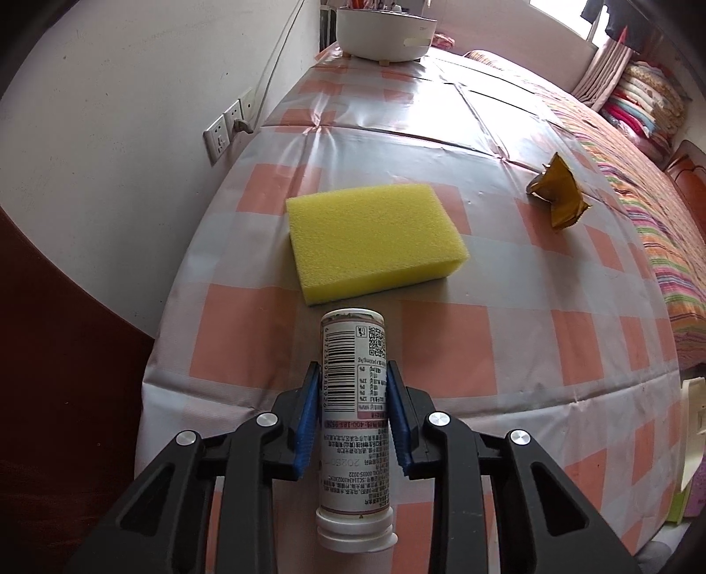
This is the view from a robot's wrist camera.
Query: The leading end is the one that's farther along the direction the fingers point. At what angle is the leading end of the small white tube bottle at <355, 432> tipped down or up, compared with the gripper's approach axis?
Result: up by 50°
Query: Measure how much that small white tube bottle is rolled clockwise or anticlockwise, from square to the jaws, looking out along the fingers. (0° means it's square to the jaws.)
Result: 0°
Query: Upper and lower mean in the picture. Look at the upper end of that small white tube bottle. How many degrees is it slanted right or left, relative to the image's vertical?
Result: 0°
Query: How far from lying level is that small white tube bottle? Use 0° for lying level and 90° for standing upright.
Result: 1°
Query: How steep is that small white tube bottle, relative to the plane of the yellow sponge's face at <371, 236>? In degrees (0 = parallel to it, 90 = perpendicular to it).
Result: 2°
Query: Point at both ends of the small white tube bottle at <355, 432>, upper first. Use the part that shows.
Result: <355, 308> and <356, 553>
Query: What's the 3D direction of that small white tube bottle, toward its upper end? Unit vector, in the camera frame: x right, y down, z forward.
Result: [0.00, -0.89, 0.45]
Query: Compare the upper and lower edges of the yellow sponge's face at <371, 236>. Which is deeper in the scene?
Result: upper
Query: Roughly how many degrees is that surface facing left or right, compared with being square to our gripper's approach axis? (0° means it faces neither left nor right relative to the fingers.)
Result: right by 5°
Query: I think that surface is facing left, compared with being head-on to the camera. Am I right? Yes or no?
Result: no
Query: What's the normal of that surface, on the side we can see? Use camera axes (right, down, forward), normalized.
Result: [0.09, -0.42, -0.90]
